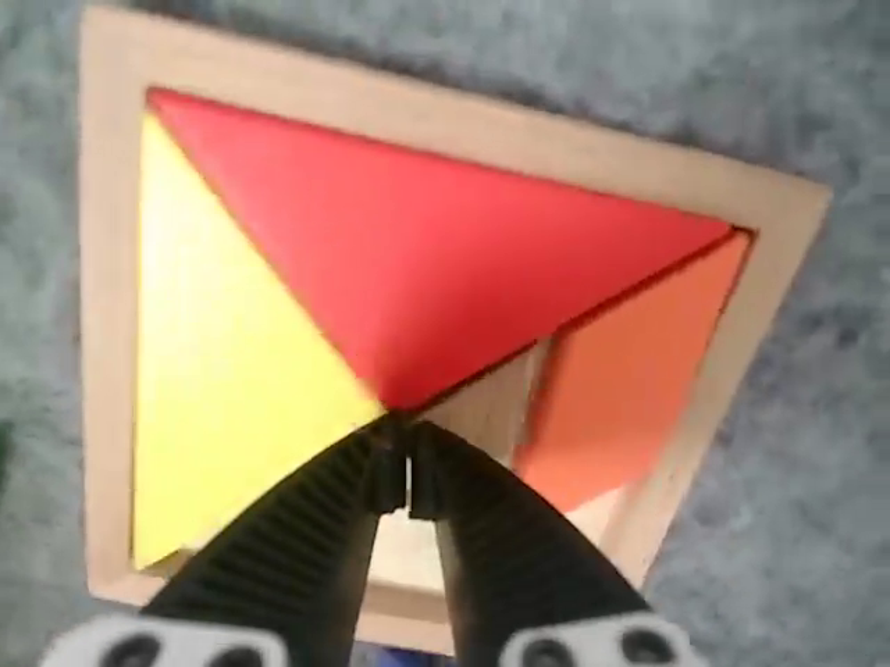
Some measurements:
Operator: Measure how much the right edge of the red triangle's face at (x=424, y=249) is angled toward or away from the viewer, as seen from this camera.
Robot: toward by 4°
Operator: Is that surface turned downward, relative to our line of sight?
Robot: yes
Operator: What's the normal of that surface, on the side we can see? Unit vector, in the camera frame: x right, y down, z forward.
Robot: x=-0.03, y=0.42, z=-0.91
